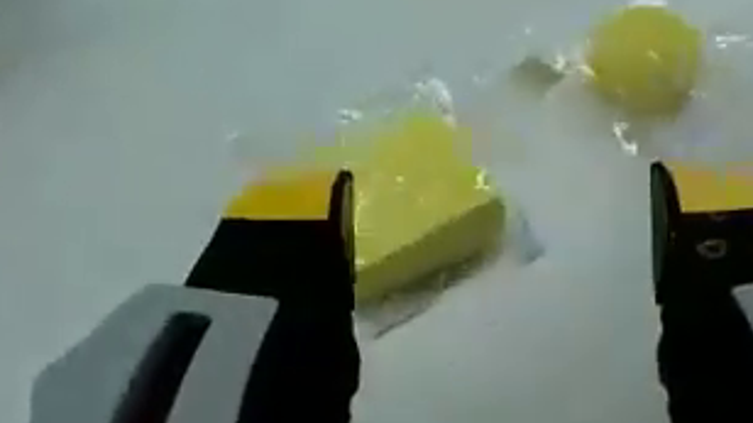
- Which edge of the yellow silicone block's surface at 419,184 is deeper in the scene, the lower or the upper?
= upper
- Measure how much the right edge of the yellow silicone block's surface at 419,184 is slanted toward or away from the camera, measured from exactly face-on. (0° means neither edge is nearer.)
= 2 degrees toward
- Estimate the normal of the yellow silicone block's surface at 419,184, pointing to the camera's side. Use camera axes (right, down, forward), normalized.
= (-0.09, -0.53, -0.84)
